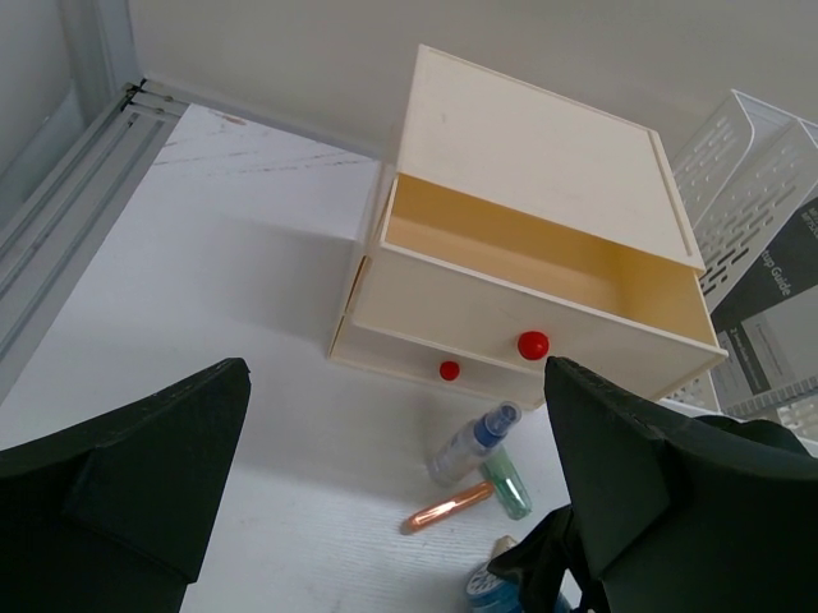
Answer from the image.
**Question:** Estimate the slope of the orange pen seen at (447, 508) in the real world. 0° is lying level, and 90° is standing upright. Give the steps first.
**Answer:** Ends: left (401, 529); right (493, 486)
Axis, right to left (right, down, forward): [-0.90, 0.27, -0.34]
Up: [0.30, -0.56, -0.77]
Result: 9°

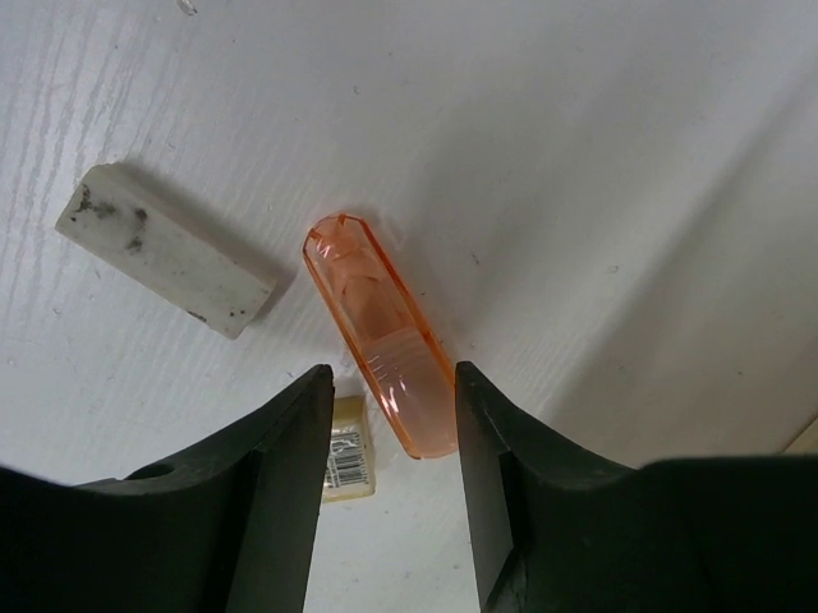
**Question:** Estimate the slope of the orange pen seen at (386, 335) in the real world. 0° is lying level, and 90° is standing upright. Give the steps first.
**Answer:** Ends: upper (321, 220); lower (451, 452)
Axis, lower to upper (right, down, forward): [-0.47, -0.87, -0.12]
Up: [0.10, 0.37, -0.92]
Result: 15°

